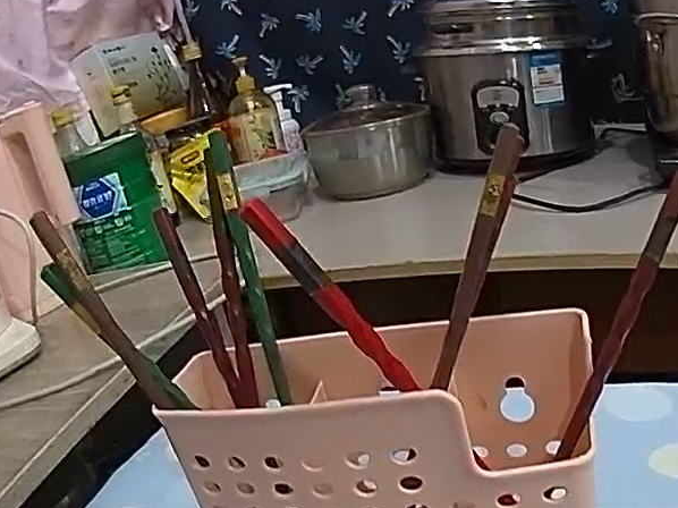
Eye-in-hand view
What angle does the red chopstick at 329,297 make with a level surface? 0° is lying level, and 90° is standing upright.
65 degrees
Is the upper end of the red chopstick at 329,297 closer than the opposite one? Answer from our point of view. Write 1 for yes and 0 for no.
1
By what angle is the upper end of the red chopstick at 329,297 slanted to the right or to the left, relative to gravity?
24 degrees left
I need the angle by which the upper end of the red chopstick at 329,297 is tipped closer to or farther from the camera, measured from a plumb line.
4 degrees closer
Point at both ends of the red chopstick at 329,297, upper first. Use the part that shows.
243,201 and 415,393
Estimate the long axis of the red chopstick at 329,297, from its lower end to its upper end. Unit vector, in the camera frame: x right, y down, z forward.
(-0.61, -0.72, -0.34)
